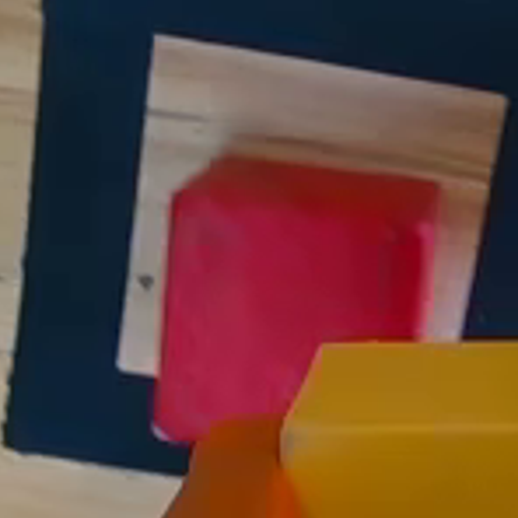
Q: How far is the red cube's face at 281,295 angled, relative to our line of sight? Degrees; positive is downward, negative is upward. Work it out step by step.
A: Normal (right, down, forward): [-0.20, 0.19, -0.96]
Result: 13
